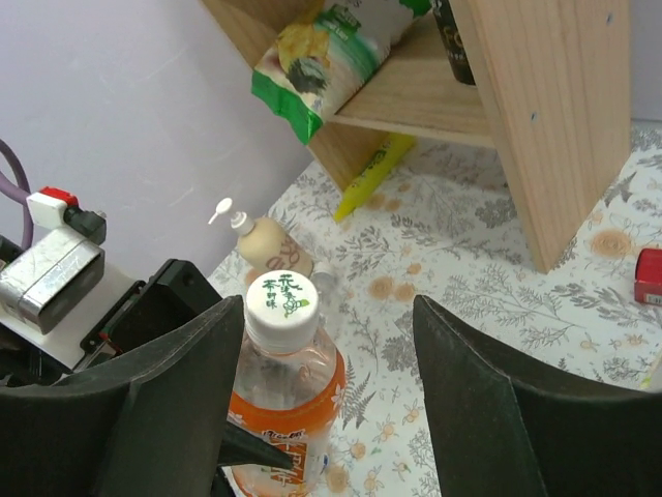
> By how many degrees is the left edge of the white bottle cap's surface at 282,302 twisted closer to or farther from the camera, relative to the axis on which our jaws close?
Closer to the camera by 2 degrees
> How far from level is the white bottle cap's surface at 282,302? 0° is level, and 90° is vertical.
33 degrees
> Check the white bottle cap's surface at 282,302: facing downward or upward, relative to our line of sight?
Upward
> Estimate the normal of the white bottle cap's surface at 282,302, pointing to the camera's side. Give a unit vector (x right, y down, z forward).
(0.04, -0.60, -0.80)
